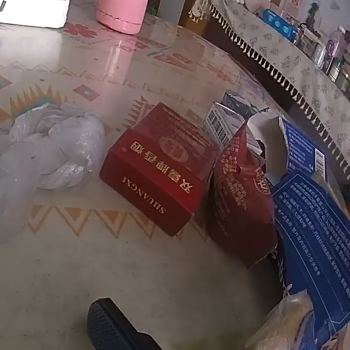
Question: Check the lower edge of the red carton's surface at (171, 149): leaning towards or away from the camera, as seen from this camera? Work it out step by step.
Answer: Normal (right, down, forward): [0.51, -0.68, -0.53]
Result: Towards

